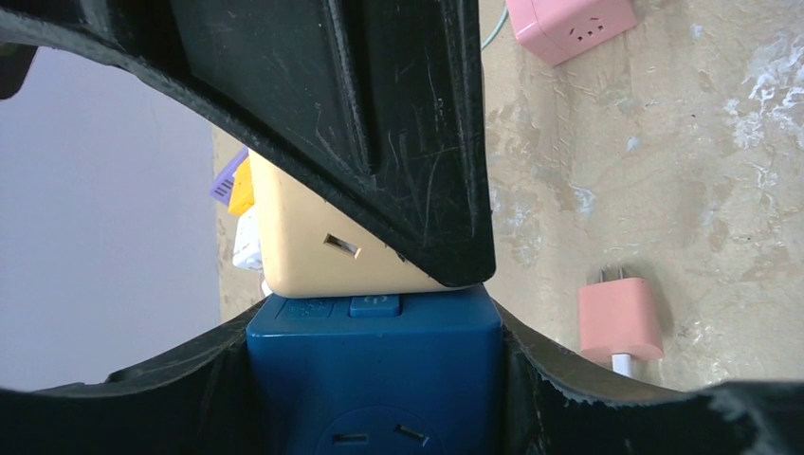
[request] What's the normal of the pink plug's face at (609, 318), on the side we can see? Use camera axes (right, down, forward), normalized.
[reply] (-0.70, -0.44, -0.56)
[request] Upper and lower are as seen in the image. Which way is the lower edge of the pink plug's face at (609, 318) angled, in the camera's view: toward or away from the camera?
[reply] toward
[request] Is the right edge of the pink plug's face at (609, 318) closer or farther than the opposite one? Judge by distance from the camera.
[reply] closer
